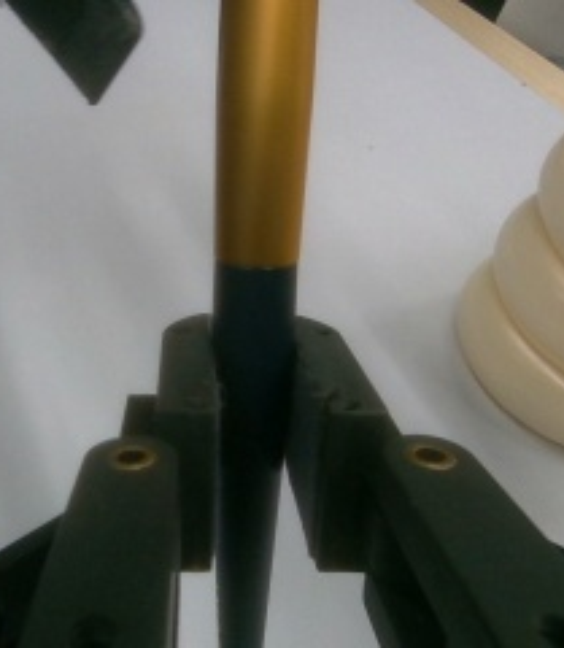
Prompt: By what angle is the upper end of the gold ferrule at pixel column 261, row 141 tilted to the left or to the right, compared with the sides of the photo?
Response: 3° to the right.

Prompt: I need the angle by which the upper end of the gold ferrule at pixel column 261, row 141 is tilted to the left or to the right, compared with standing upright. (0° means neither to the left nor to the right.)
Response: 12° to the left.

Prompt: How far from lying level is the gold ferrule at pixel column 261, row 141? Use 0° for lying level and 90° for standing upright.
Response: 61°.

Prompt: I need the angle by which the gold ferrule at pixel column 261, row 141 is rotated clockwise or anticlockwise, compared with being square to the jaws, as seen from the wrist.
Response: 0°.

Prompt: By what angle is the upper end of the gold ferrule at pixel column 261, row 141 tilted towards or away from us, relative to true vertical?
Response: 27° away from us.

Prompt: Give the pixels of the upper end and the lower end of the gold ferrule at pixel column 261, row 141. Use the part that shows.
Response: column 268, row 0 and column 255, row 266

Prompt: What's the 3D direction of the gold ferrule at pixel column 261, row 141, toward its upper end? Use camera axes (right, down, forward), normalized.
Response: (0.06, -0.93, -0.37)

